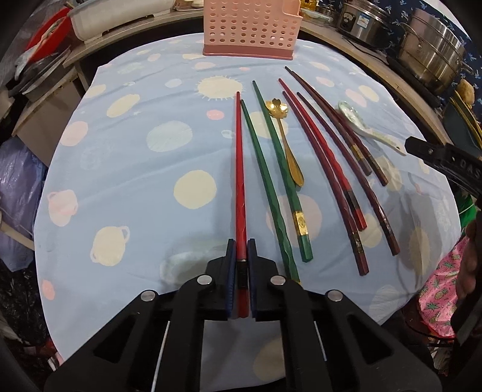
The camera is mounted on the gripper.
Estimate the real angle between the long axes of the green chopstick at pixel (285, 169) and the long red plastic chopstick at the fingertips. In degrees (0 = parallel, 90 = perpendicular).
8°
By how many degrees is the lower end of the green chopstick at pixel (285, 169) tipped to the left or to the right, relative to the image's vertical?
right by 17°
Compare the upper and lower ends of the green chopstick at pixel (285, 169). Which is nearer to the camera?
lower
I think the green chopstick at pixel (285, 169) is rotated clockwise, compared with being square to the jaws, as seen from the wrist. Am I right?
no
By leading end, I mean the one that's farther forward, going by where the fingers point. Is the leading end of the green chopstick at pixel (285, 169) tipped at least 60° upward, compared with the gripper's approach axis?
no
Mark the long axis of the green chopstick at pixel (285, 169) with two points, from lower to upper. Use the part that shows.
(308, 261) and (253, 80)
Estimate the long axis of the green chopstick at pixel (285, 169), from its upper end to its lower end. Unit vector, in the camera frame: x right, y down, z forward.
x=0.13, y=0.89, z=-0.44
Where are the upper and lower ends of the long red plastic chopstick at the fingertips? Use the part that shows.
(238, 91) and (243, 317)
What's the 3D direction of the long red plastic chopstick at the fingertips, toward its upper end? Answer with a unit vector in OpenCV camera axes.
x=-0.02, y=-0.86, z=0.51
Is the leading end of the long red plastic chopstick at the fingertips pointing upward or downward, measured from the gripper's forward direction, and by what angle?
up by 44°
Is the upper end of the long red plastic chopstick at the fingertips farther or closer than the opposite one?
farther
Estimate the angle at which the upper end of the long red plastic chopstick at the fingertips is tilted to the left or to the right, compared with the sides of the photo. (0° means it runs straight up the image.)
left by 1°
